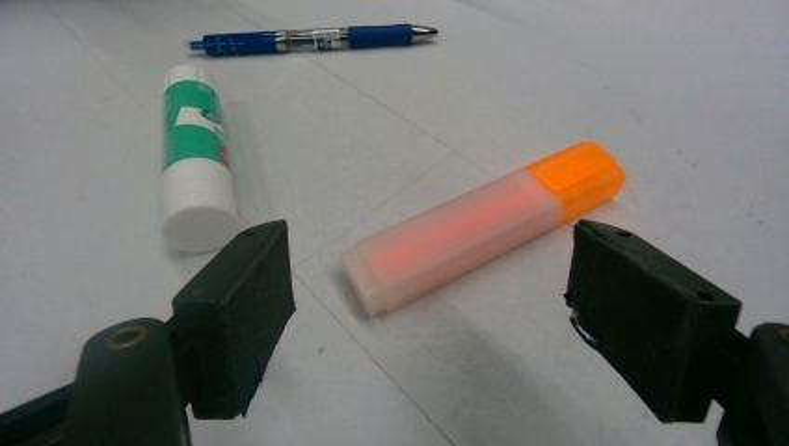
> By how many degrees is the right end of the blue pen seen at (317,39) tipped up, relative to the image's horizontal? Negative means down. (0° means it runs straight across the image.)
3
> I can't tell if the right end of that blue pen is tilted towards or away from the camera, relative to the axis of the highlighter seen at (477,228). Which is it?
Towards.
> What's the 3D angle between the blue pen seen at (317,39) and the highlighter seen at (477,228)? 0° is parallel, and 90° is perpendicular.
23°.
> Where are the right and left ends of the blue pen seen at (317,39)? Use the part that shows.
(436,32) and (189,47)
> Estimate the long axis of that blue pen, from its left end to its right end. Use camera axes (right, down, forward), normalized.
[1.00, -0.08, 0.05]
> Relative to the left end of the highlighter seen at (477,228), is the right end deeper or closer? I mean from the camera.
Deeper.
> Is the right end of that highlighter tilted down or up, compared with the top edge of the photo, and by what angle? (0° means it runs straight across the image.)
Up by 26°.
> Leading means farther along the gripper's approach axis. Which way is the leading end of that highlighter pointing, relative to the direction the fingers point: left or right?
Right.
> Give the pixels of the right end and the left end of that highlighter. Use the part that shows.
(617,159) and (353,289)
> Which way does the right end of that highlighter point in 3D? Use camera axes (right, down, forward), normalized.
[0.88, -0.40, 0.25]
